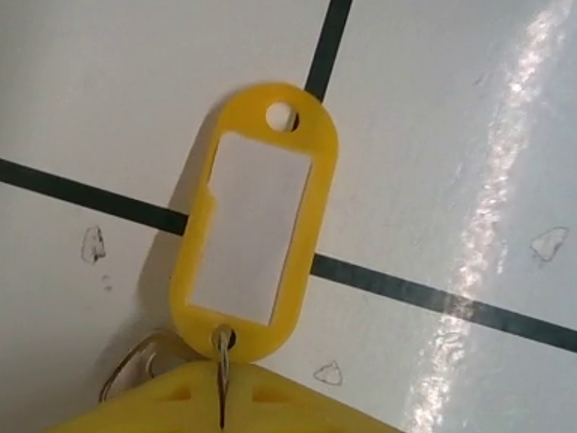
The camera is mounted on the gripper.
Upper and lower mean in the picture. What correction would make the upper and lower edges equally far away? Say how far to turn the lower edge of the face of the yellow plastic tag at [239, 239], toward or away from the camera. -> Turn it away from the camera by 1°
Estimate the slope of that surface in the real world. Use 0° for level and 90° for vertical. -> 6°
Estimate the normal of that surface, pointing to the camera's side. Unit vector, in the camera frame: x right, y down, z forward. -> [0.19, -0.05, -0.98]
